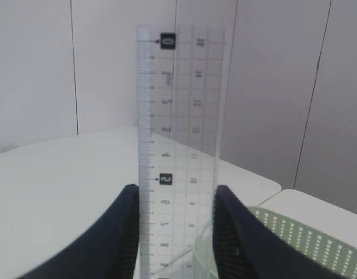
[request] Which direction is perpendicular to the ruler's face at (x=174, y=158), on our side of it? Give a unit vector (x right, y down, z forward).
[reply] (0.05, 0.35, -0.94)
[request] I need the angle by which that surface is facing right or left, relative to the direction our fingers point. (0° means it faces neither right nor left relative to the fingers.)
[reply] 2 deg right
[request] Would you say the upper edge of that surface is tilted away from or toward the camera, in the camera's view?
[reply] Toward
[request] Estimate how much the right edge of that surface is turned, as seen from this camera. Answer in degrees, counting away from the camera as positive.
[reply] 2
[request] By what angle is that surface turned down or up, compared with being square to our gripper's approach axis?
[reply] 3 deg up
